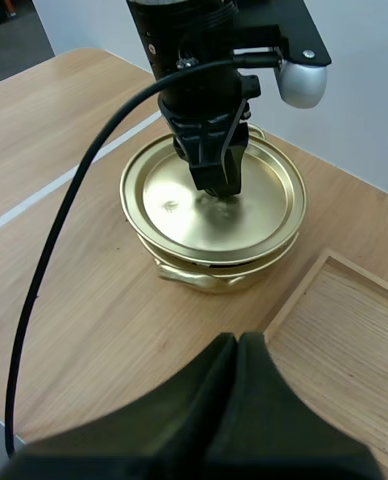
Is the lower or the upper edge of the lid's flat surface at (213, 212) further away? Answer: Upper
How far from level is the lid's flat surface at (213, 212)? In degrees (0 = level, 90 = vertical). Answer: 9°
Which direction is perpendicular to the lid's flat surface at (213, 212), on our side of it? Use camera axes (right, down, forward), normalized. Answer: [0.07, -0.57, -0.82]
